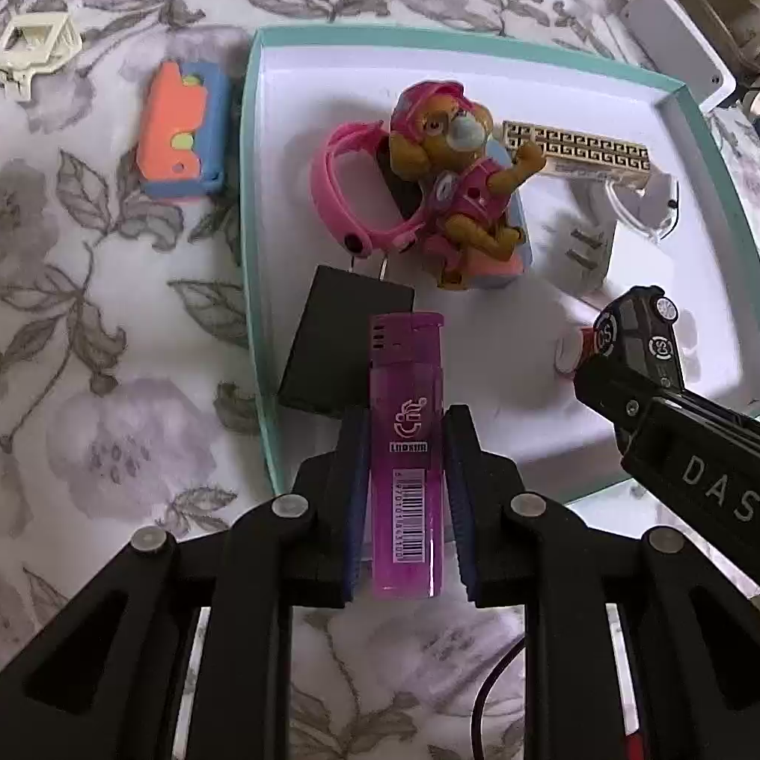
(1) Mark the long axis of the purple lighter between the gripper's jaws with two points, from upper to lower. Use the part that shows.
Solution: x=407, y=312 and x=404, y=598
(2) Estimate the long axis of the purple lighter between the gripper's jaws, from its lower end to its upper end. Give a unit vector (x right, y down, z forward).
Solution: (0.02, -0.99, 0.14)
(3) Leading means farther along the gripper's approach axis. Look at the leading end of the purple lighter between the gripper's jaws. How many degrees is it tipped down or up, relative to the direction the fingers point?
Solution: 57° up
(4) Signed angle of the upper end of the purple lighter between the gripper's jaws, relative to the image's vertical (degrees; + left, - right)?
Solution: -1
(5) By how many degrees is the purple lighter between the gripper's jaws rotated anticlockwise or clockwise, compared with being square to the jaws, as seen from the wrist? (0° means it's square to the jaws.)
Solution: 1° clockwise
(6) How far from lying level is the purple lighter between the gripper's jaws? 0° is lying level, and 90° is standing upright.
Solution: 1°
